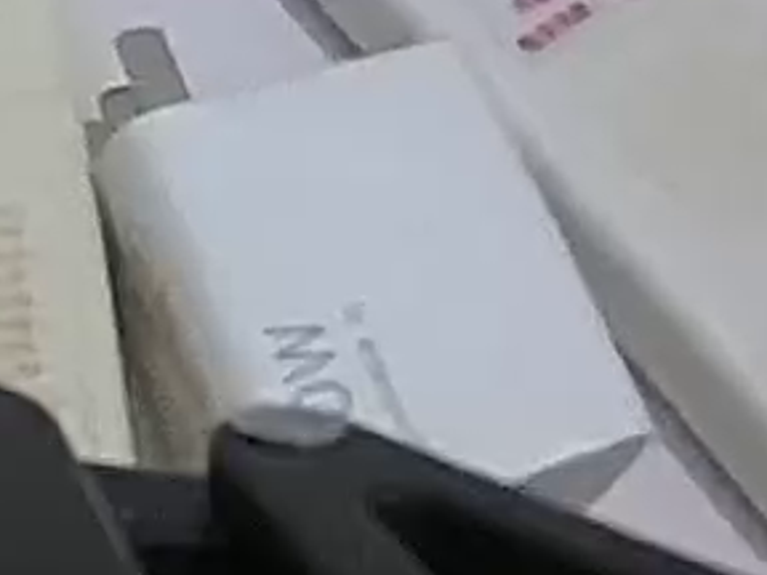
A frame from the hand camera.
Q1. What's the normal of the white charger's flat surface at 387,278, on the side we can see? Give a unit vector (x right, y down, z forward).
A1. (0.28, -0.50, -0.82)

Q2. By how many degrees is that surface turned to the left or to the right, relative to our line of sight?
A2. 19° right

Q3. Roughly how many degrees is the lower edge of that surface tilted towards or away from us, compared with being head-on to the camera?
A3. 31° towards

